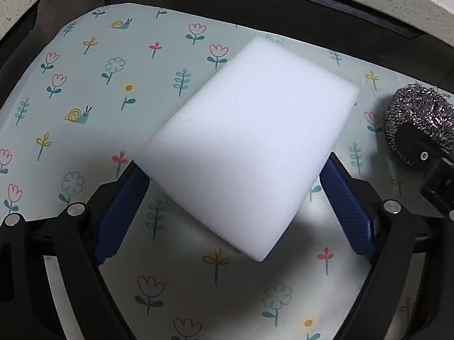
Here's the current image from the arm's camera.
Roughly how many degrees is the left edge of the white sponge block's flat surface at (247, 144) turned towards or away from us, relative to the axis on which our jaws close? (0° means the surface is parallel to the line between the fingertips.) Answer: Away by 1 degree
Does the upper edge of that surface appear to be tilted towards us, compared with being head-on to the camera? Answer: No
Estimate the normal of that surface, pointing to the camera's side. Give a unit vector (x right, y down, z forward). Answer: [-0.01, -0.30, -0.95]
